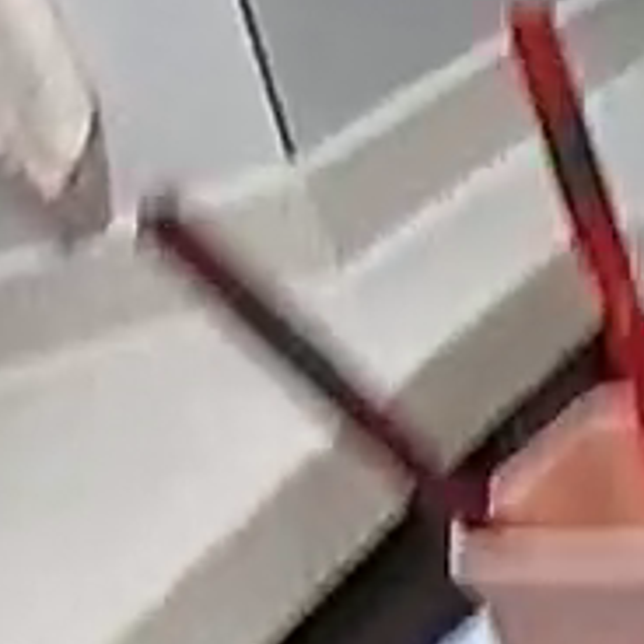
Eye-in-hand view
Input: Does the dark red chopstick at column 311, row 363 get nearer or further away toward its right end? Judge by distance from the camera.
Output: Further away
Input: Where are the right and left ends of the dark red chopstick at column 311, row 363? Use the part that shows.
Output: column 476, row 519 and column 149, row 207
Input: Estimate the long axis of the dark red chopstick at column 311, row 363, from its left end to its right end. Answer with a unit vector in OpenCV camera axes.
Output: x=0.72, y=0.67, z=0.19
